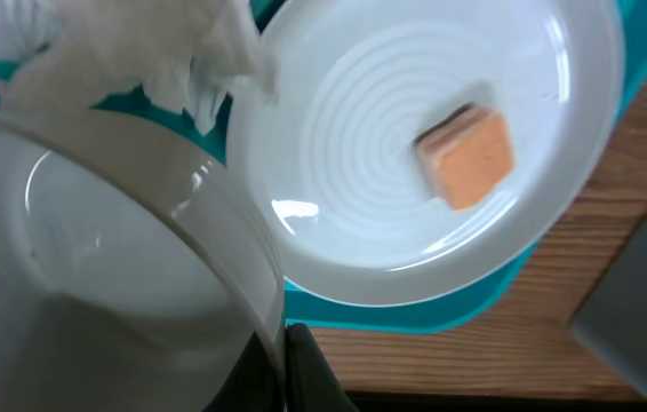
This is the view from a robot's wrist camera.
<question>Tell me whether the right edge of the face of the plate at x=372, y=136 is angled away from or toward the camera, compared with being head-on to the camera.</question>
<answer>away</answer>
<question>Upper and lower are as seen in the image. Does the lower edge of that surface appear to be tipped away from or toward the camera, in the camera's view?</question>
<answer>away</answer>
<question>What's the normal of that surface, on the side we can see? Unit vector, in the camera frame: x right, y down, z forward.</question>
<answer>[0.22, 0.48, -0.85]</answer>
